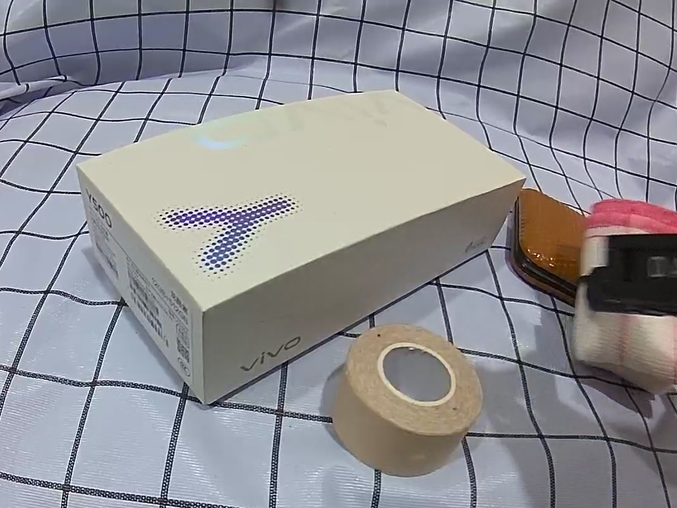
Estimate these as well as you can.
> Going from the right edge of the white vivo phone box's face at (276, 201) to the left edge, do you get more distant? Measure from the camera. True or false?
False.
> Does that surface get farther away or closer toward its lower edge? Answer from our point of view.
Closer.
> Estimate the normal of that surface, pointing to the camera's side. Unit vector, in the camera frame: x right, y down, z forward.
x=0.22, y=-0.72, z=-0.66
